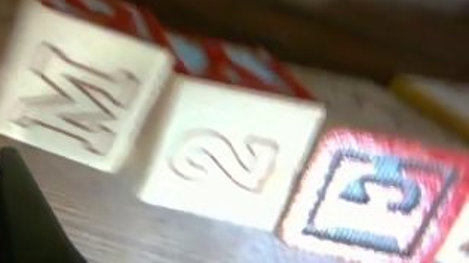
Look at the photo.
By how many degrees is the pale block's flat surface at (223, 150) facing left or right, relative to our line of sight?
right by 19 degrees
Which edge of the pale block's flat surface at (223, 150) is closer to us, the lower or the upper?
the upper edge
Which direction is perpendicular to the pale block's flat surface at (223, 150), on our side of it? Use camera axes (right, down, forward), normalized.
[0.30, 0.50, -0.81]
